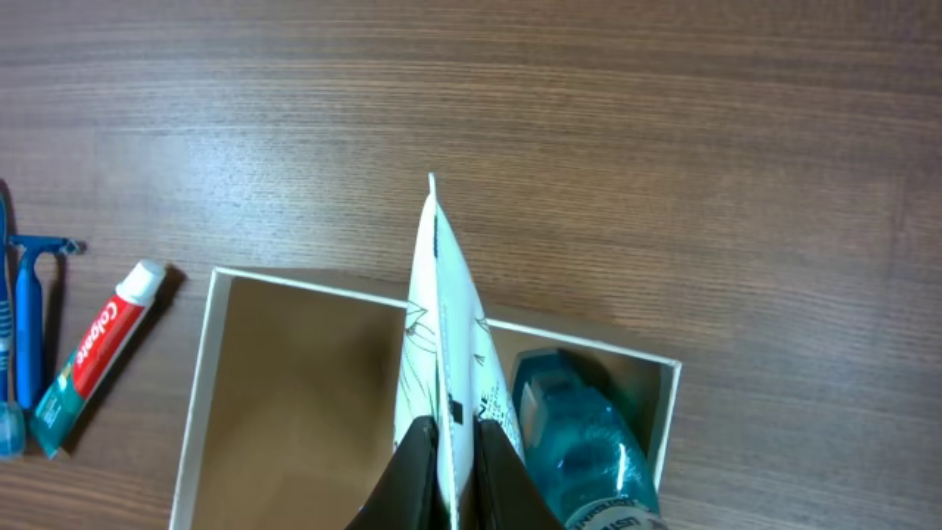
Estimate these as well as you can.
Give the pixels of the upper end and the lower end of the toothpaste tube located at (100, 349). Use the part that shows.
(158, 263) and (29, 452)
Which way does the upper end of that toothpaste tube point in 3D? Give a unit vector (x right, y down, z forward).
(0.62, -0.78, -0.13)
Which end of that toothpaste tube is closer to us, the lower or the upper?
upper
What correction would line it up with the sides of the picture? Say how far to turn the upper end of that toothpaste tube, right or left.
turn it 34 deg left
